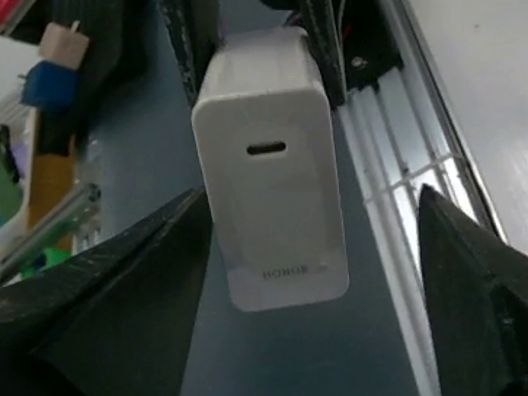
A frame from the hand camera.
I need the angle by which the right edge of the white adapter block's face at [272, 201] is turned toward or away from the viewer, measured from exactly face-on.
4° toward
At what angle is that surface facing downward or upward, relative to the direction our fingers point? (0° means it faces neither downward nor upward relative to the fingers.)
31° up
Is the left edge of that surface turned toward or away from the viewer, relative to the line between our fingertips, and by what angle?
2° toward
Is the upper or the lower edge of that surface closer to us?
upper
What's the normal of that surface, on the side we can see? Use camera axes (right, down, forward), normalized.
[-0.08, 0.44, -0.89]
